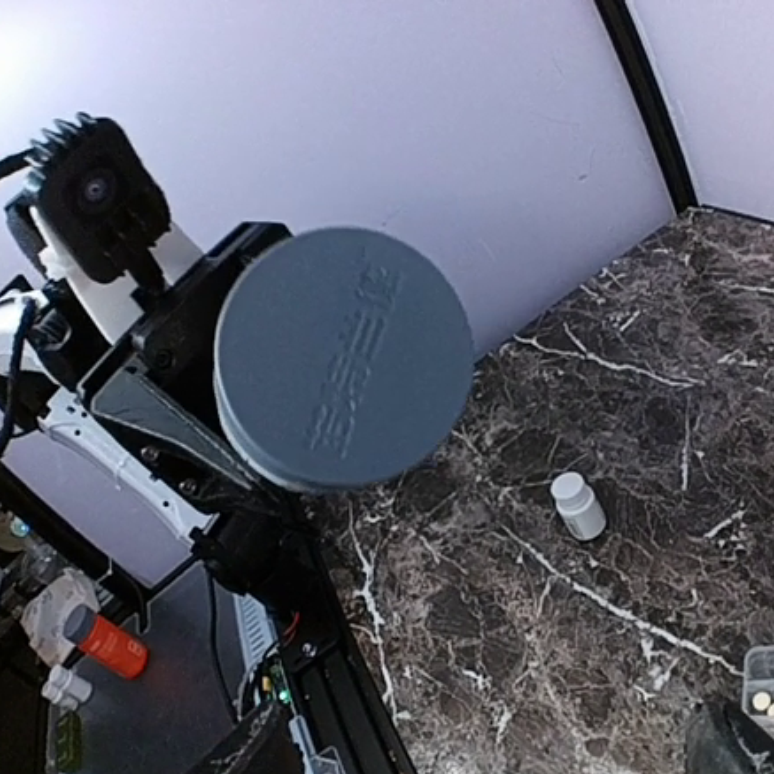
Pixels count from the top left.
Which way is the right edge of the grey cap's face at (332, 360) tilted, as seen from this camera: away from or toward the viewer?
Away from the viewer.
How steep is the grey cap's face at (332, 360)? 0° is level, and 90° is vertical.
62 deg.
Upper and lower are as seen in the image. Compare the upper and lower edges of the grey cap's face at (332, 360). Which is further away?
The upper edge.
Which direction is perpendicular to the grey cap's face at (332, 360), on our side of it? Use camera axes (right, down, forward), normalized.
x=0.24, y=-0.20, z=-0.95
